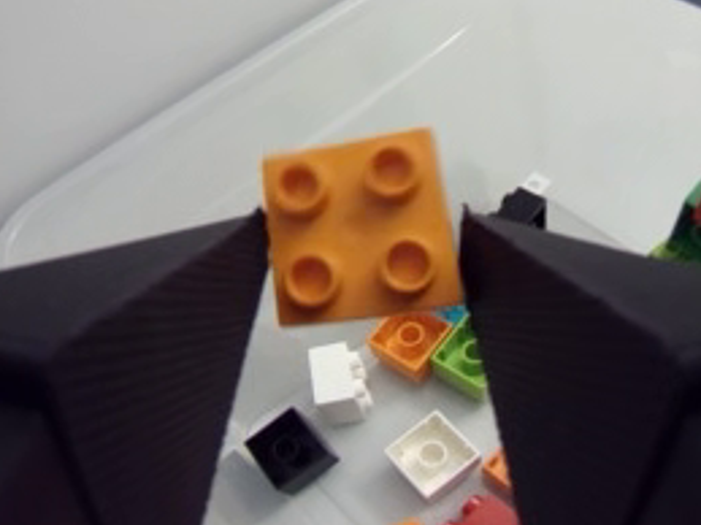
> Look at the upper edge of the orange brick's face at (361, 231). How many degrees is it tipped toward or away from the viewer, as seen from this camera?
Away from the viewer by 5°
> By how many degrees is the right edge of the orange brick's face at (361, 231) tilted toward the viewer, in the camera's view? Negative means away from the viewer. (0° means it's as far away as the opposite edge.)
3
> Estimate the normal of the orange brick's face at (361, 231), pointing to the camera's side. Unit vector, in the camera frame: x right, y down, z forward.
[-0.06, -0.04, -1.00]
